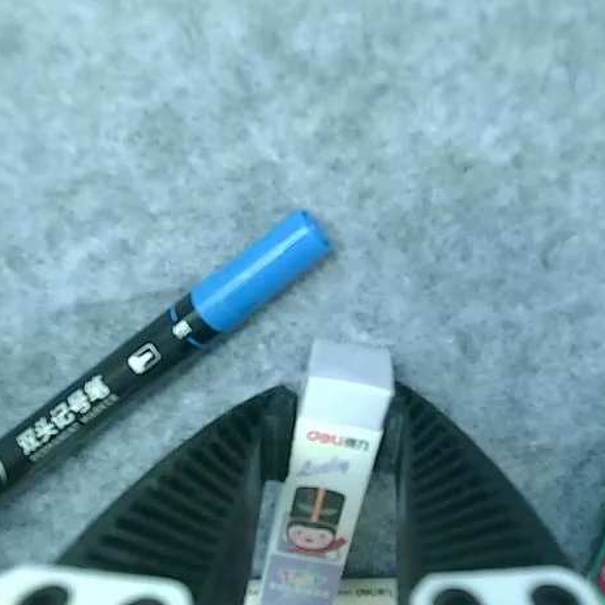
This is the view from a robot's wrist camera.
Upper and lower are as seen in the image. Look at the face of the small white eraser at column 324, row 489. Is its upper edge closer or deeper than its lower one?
closer

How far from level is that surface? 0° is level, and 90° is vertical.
2 deg

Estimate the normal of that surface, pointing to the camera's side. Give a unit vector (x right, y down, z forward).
x=-0.10, y=0.44, z=-0.89

